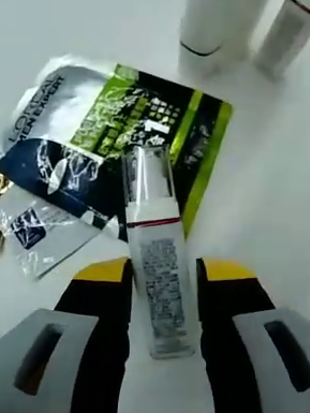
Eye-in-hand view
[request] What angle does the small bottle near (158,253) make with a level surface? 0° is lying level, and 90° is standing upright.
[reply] 1 degree
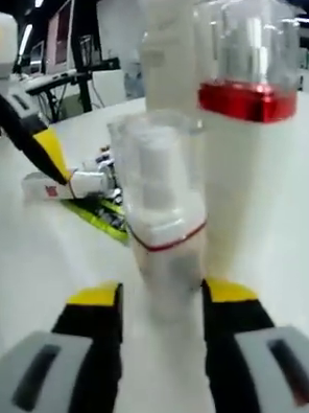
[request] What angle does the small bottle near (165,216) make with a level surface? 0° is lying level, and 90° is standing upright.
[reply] 77 degrees
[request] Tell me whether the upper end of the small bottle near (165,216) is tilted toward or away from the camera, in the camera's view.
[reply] Toward
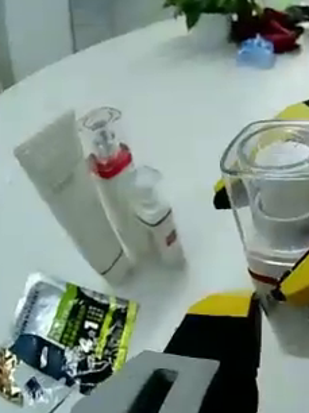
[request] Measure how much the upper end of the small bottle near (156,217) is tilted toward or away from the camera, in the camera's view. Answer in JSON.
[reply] {"direction": "toward", "degrees": 36}
